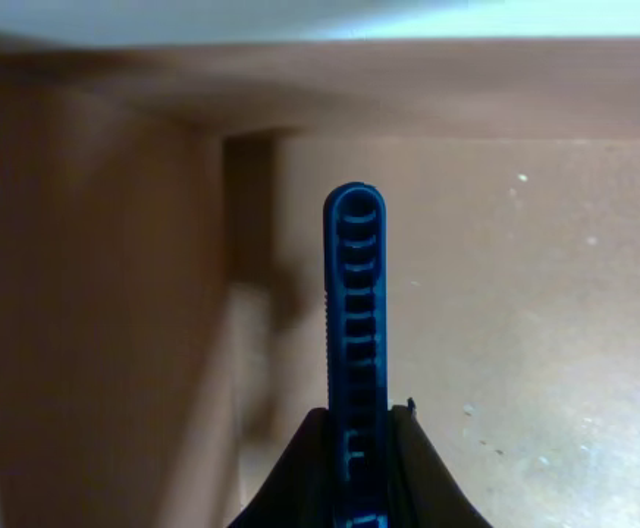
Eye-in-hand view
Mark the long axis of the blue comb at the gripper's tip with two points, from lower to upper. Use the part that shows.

[361, 527] and [354, 183]

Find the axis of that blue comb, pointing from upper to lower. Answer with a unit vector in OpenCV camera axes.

[0.02, 1.00, 0.03]

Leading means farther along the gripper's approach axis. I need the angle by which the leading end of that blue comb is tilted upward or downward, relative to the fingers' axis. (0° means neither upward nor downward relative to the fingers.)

Upward by 66 degrees.

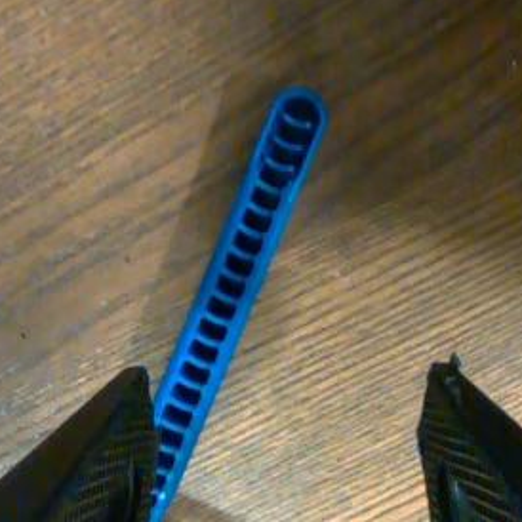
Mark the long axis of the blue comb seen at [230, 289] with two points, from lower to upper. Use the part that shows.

[142, 516] and [309, 91]

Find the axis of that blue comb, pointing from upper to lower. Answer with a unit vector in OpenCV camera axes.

[-0.36, 0.91, 0.22]

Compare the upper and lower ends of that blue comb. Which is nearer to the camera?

The upper end.

